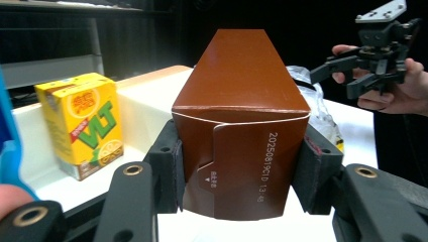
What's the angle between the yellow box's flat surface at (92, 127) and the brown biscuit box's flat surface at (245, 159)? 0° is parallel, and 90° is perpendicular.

60 deg

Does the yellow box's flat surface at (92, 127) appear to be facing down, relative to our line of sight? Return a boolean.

true

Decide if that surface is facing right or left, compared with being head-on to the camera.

right

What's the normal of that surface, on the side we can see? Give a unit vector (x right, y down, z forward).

[0.86, 0.31, -0.40]

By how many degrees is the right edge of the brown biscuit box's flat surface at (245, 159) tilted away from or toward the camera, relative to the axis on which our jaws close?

0 deg

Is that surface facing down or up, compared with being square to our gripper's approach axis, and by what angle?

down by 8 deg

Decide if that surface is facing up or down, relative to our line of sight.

down

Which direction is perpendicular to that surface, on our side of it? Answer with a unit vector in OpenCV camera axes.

[0.00, 0.43, -0.90]

